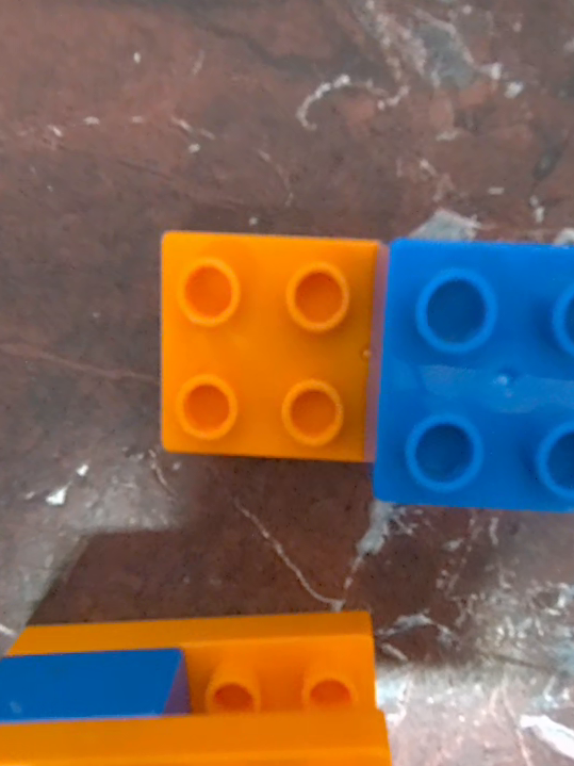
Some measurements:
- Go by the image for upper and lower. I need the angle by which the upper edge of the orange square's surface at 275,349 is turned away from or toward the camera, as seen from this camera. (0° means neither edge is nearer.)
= 8 degrees toward
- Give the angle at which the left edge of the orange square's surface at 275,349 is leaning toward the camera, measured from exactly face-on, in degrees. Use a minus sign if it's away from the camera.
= -3
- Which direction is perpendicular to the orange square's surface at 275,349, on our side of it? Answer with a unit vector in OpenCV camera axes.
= [-0.04, 0.18, -0.98]
